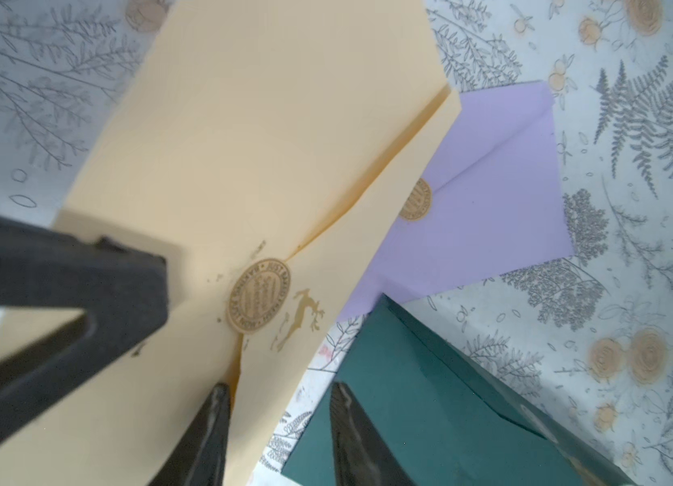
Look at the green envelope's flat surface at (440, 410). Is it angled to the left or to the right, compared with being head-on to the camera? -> right
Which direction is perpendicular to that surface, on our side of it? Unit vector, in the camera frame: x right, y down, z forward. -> x=0.36, y=0.01, z=-0.93
